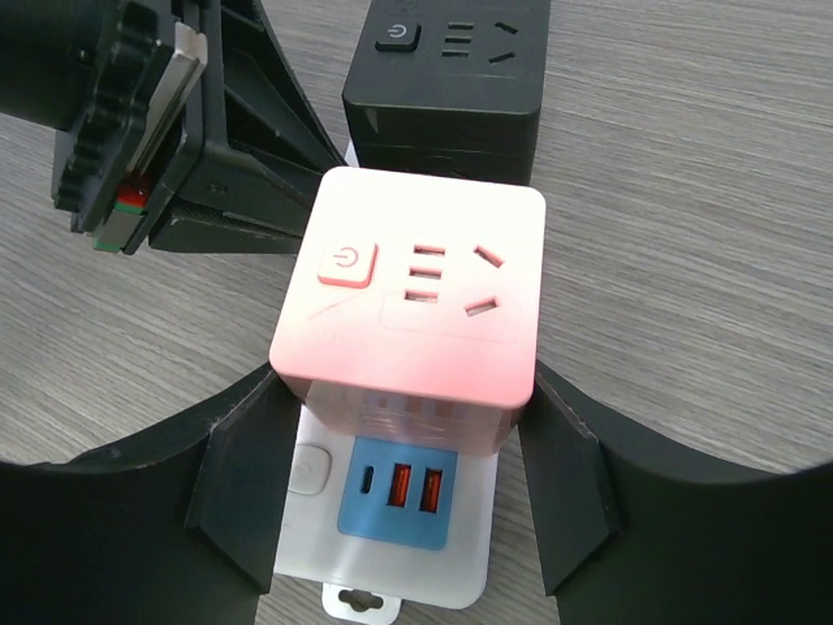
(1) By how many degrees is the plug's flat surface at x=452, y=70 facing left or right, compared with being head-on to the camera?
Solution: Left by 6 deg
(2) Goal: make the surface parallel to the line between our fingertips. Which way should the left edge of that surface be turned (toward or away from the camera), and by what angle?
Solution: Turn it toward the camera by 7 deg
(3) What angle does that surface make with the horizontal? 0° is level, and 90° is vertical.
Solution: 2 deg
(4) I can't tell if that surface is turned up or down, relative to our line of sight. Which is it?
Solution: Up
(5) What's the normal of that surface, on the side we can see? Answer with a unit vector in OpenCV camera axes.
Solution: x=-0.13, y=-0.40, z=-0.91
